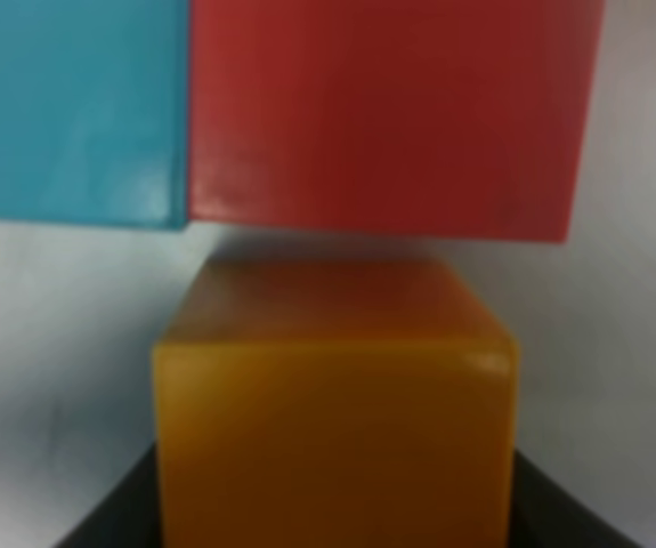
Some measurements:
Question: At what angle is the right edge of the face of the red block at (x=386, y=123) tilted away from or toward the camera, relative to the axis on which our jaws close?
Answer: 2 degrees toward

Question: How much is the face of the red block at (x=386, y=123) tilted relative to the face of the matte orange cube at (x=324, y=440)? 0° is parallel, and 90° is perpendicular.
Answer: 8 degrees

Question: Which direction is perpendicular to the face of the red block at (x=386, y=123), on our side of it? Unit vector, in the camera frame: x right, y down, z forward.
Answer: [0.05, 0.20, -0.98]

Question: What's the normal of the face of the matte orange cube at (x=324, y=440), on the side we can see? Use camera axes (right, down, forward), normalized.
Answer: [0.03, 0.34, -0.94]

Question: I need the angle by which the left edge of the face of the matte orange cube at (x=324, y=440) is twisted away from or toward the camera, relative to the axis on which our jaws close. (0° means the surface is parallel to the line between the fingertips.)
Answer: 3 degrees away

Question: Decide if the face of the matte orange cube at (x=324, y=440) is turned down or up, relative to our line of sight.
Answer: down

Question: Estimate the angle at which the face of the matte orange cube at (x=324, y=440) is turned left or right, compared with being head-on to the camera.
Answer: 2 degrees right

